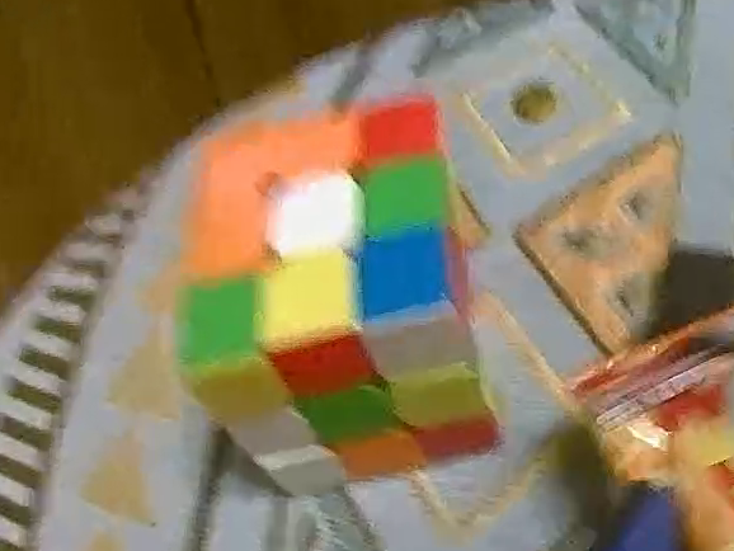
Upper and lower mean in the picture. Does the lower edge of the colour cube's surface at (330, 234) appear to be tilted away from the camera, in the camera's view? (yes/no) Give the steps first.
Normal (right, down, forward): x=-0.25, y=-0.58, z=-0.78
Result: no
